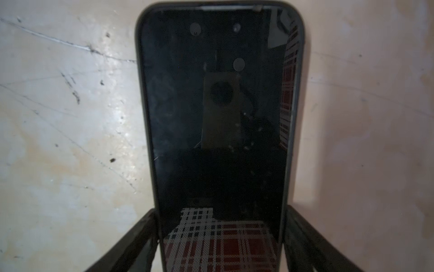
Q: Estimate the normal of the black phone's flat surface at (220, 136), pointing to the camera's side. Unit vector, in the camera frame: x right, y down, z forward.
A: x=-0.01, y=0.22, z=-0.98
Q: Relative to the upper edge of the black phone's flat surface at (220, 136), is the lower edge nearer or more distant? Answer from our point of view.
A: More distant
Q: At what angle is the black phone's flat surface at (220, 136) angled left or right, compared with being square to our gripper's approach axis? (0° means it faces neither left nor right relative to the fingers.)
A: 0°
